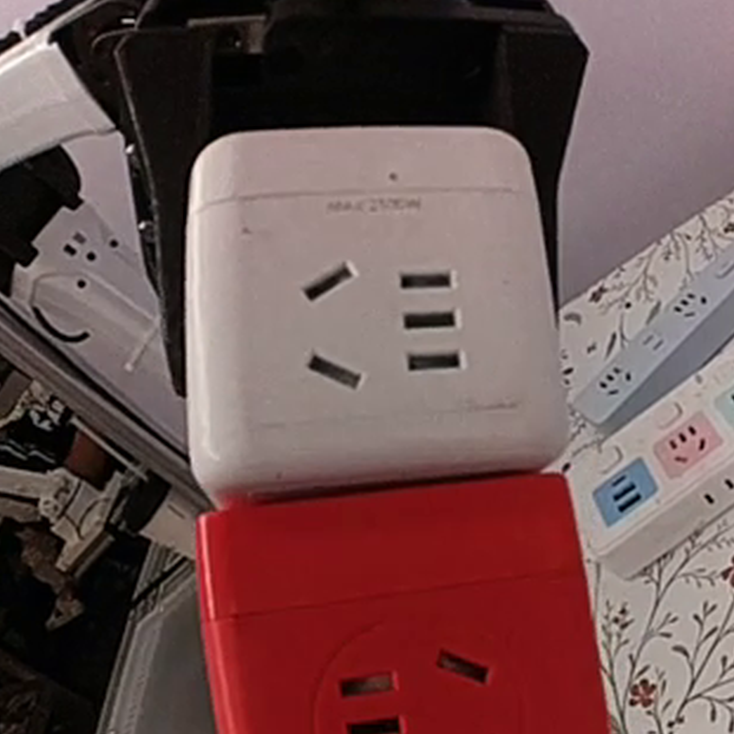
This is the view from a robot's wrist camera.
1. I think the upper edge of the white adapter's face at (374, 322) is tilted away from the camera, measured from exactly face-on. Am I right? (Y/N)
Y
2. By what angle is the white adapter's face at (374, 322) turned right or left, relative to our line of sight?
4 deg right
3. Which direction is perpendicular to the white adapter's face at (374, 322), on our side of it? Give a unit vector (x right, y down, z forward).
(0.05, -0.29, -0.96)
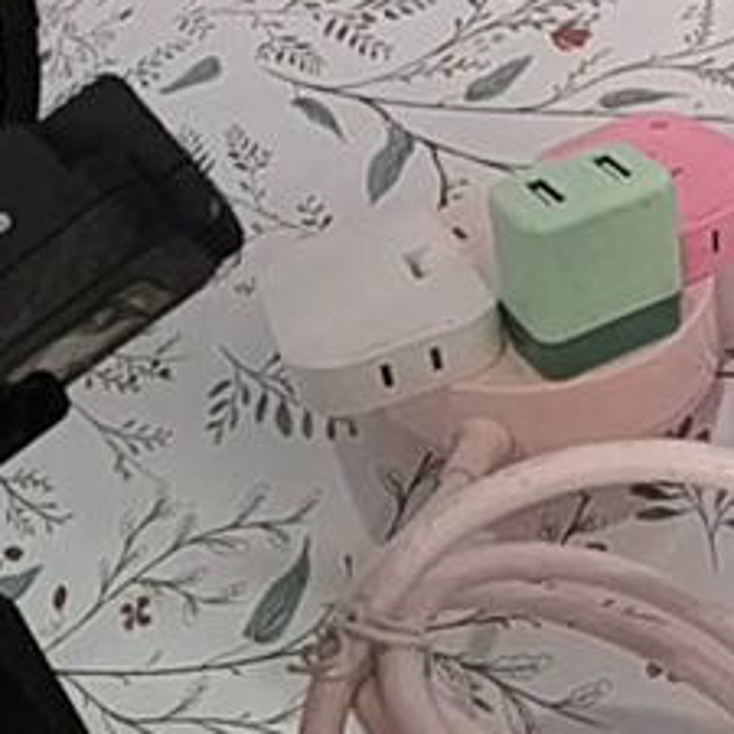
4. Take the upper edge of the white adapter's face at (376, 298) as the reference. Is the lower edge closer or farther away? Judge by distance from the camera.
Closer
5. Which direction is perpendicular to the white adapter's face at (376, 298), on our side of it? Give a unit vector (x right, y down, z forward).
(-0.17, -0.63, -0.75)
